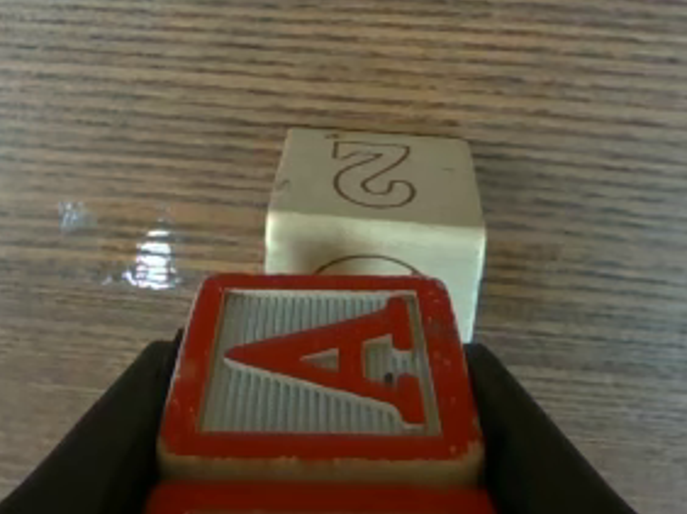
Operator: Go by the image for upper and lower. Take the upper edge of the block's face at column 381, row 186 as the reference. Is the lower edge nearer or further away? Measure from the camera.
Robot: nearer
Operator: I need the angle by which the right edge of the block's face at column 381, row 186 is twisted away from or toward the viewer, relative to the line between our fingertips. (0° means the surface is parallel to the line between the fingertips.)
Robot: 3° away from the viewer
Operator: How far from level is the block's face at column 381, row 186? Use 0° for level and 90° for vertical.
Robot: 88°
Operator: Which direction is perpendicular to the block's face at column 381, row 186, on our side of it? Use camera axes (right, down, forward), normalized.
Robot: (0.06, -0.81, -0.58)
